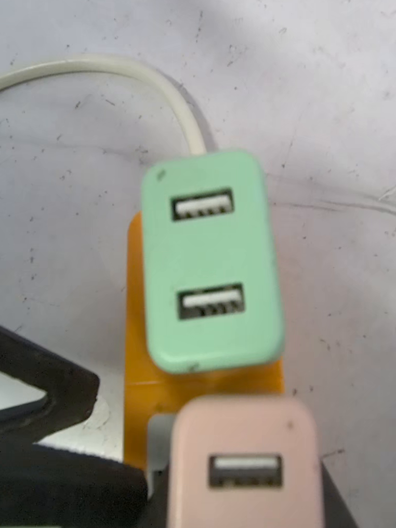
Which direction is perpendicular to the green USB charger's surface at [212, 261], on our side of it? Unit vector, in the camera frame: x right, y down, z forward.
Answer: (-0.22, -0.24, -0.95)
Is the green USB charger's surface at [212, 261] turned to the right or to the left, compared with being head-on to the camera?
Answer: Left
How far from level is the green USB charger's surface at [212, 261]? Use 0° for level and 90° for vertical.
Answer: 1 degree
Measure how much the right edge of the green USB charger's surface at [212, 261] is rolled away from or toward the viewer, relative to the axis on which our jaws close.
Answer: Toward by 6 degrees
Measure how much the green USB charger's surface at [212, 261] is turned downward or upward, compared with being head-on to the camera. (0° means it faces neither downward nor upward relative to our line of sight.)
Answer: Up by 15 degrees
